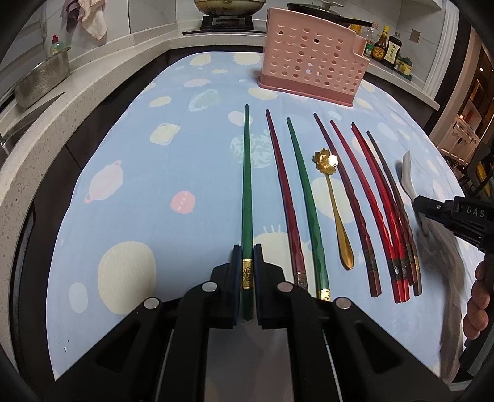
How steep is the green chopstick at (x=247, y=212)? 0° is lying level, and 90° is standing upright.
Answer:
0 deg
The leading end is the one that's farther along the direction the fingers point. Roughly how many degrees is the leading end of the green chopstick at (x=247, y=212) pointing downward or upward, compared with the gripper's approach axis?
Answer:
41 deg up
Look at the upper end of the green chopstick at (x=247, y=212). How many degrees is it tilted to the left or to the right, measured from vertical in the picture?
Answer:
0 deg
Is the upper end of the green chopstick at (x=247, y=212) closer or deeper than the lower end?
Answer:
Deeper
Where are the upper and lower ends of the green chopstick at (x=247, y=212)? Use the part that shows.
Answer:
(x=246, y=104) and (x=247, y=320)
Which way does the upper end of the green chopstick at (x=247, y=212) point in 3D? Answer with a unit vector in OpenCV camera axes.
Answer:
[0.00, -0.83, 0.55]
